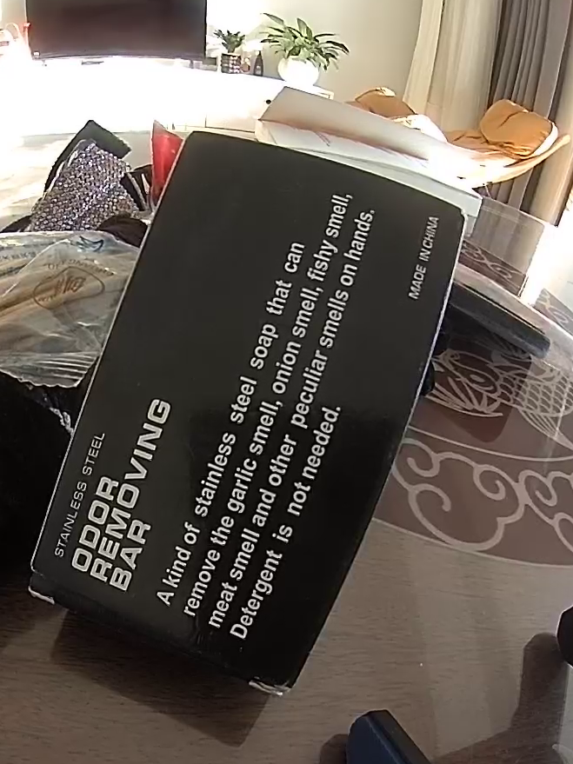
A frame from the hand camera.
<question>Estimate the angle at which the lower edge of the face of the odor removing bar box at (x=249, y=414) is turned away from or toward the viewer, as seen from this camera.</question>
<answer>toward the viewer by 6°</answer>
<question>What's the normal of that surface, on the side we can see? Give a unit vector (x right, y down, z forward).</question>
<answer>x=-0.01, y=-0.17, z=-0.99</answer>
